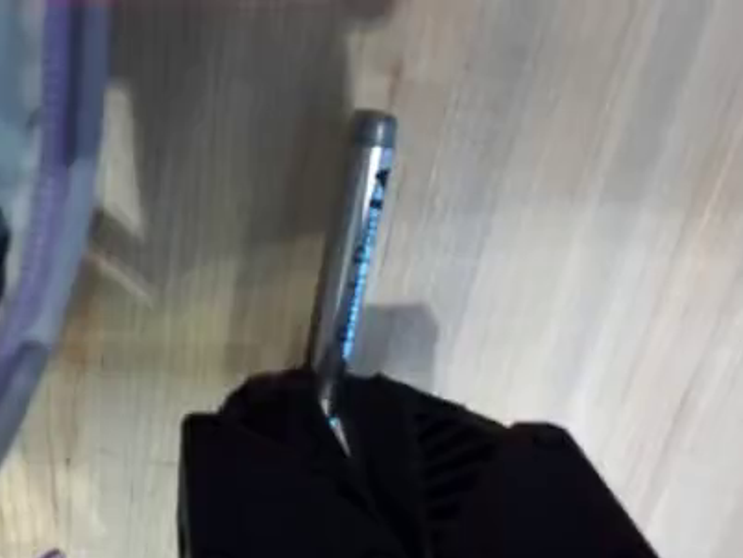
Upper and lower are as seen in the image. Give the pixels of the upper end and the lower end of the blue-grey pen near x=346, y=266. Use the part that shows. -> x=379, y=111 and x=315, y=411
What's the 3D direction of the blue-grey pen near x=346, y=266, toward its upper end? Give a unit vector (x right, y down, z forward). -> x=0.20, y=-0.96, z=-0.19
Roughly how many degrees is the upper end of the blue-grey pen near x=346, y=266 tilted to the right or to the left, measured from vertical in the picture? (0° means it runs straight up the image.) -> 12° to the right.
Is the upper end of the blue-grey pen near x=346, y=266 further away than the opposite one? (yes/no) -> No.
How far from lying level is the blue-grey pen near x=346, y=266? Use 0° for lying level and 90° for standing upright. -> 0°.
